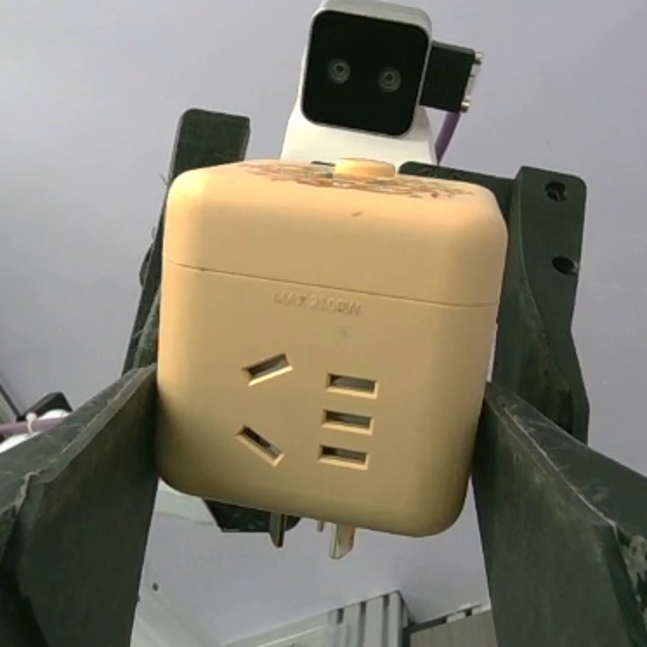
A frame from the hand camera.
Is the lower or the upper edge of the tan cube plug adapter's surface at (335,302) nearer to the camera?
Upper
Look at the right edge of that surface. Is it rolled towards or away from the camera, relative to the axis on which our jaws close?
Towards
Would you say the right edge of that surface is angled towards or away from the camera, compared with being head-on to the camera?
Towards
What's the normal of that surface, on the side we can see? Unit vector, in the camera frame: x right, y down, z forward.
x=-0.19, y=0.23, z=-0.95
